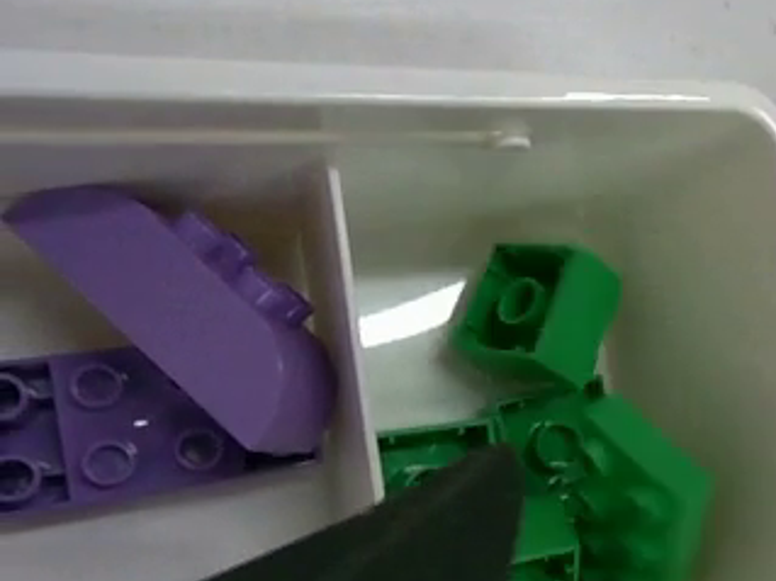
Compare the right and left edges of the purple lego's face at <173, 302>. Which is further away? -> the left edge
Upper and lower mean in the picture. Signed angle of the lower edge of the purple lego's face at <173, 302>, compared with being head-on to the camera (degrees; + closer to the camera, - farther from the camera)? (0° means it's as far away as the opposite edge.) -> 7
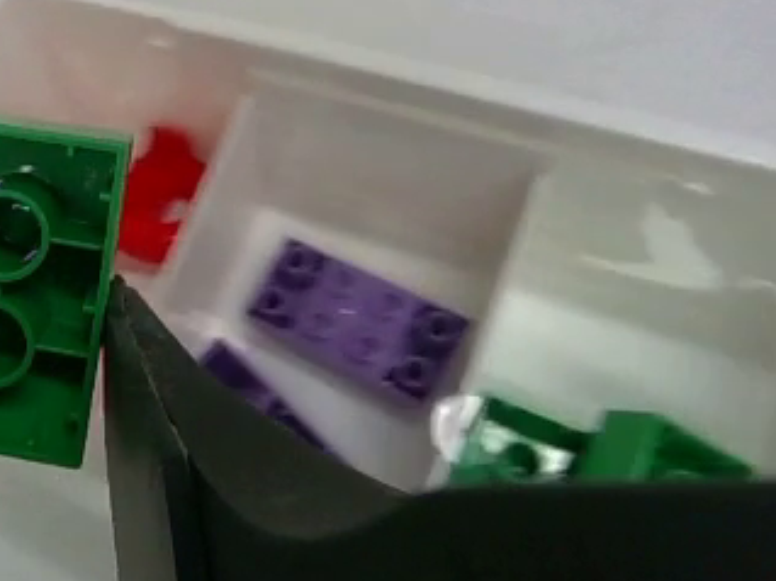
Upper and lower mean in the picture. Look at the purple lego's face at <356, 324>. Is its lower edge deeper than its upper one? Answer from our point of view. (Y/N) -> N
